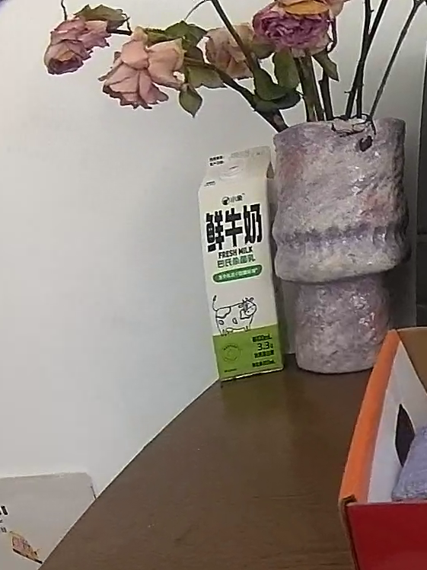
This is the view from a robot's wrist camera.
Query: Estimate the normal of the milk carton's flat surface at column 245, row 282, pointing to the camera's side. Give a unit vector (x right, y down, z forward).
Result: (-0.24, 0.14, -0.96)
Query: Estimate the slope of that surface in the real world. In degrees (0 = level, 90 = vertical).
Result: 89°
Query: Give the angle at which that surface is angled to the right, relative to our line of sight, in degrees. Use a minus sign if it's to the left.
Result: -11
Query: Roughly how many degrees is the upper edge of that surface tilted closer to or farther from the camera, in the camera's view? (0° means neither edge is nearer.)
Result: closer by 8°
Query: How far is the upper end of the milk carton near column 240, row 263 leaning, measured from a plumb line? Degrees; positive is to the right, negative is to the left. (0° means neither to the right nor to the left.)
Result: -2
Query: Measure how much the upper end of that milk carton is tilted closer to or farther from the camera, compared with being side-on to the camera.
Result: closer by 3°
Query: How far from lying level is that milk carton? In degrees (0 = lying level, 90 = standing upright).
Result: 87°
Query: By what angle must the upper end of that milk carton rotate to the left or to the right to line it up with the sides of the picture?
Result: turn it right by 7°
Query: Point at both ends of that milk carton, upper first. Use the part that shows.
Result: column 230, row 152 and column 258, row 374
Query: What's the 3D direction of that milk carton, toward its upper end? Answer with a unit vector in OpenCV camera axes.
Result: (-0.21, -0.97, -0.08)
